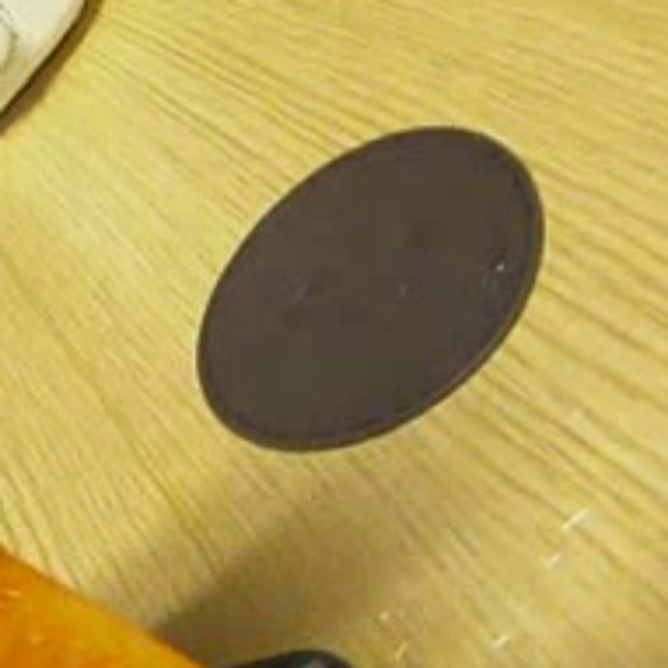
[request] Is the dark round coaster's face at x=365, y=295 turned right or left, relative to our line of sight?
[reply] left
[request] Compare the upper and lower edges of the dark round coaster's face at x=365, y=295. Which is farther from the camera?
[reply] upper
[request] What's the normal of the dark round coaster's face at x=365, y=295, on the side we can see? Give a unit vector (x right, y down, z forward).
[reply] [-0.49, -0.48, -0.73]
